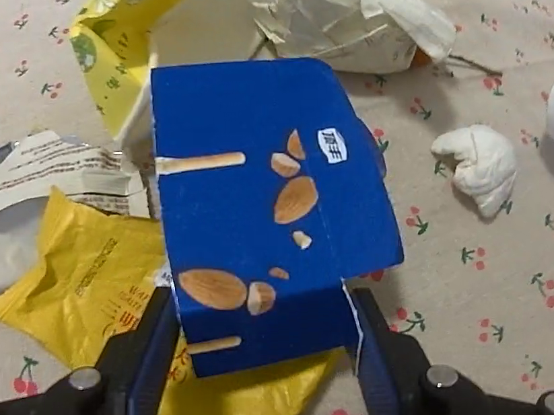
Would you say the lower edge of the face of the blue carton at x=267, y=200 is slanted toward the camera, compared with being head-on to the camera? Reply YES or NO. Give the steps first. Normal (right, down, forward): [0.15, -0.41, -0.90]
Result: YES
